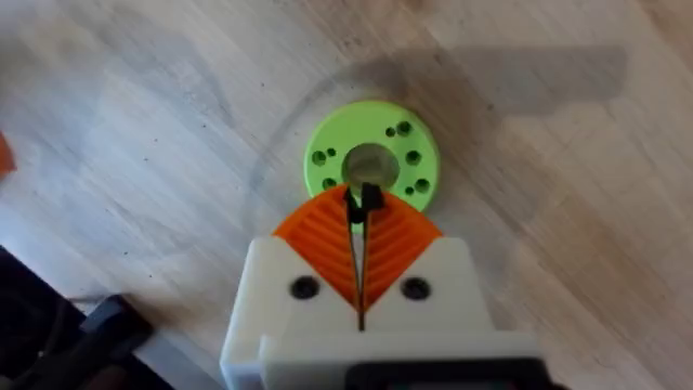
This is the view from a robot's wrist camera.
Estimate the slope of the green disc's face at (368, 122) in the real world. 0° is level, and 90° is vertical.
3 deg
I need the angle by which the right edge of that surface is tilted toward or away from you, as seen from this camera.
3 deg toward
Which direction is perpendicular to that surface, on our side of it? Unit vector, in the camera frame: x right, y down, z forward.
(-0.11, 0.22, -0.97)
